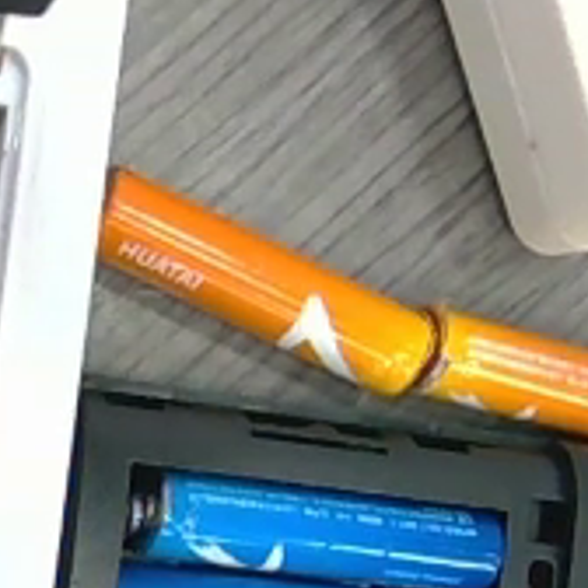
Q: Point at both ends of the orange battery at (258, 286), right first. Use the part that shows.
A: (426, 368) and (95, 208)
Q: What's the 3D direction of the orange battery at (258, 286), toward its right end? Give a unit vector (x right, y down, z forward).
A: (0.82, 0.43, 0.37)
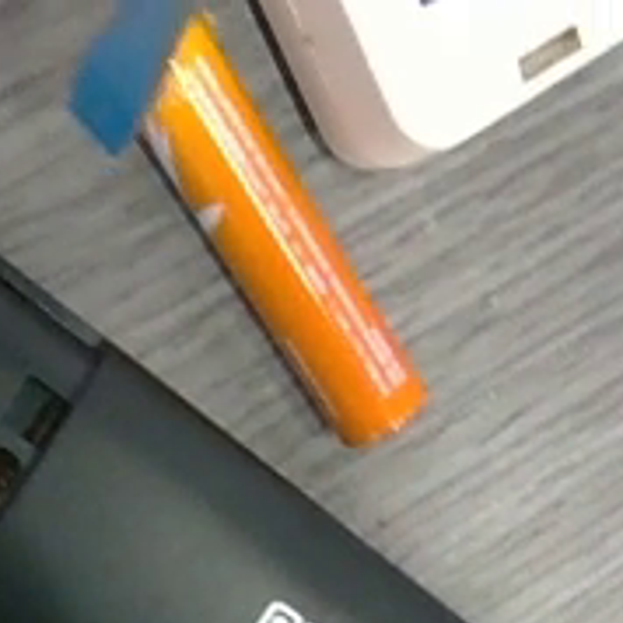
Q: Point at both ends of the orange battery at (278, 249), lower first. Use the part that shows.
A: (392, 434) and (153, 46)
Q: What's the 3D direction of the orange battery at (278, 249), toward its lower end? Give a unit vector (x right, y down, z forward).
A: (0.54, 0.82, 0.17)
